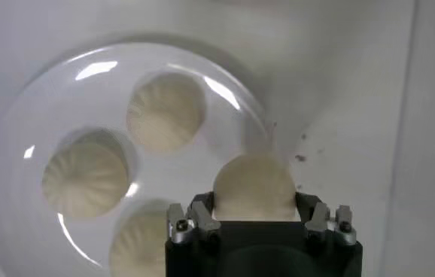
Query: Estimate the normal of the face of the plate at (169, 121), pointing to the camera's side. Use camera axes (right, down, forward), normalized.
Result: (0.16, 0.10, -0.98)
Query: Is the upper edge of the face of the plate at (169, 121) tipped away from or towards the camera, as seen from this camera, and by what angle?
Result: Towards the camera by 2 degrees.
